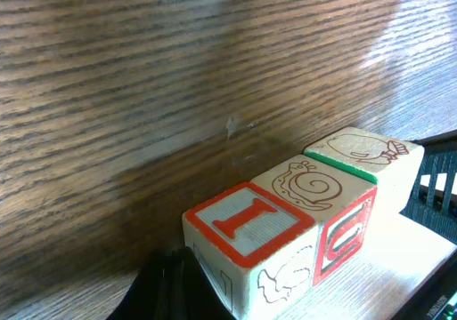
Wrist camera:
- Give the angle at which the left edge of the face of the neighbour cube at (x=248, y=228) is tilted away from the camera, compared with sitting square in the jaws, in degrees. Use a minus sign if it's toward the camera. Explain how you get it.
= Normal (right, down, forward): [0.01, -0.83, -0.55]
Line between the fingertips: [0.98, 0.01, 0.19]
Result: 6
